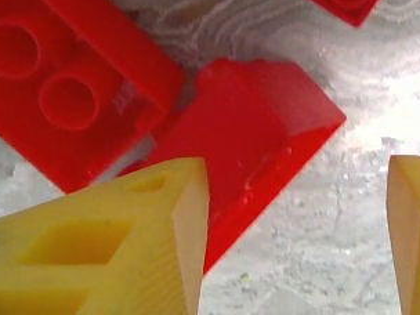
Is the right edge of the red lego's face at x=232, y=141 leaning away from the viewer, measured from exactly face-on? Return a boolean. false
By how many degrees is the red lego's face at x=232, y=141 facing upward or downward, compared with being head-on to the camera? 21 degrees downward
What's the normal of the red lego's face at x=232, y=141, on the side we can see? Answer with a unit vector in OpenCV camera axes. (-0.38, 0.35, -0.85)
